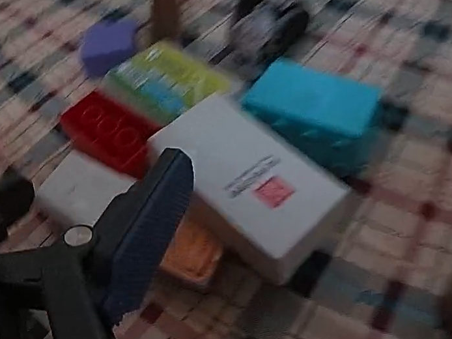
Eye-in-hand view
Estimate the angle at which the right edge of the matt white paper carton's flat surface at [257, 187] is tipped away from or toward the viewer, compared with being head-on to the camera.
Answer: 3 degrees toward the viewer.
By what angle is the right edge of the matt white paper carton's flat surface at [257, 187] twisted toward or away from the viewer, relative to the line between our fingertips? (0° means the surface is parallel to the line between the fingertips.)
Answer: 5 degrees away from the viewer.
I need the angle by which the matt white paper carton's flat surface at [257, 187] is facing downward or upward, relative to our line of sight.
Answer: 32 degrees upward.
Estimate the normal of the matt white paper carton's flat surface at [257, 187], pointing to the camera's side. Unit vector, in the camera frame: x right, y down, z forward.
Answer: [-0.09, -0.56, -0.82]
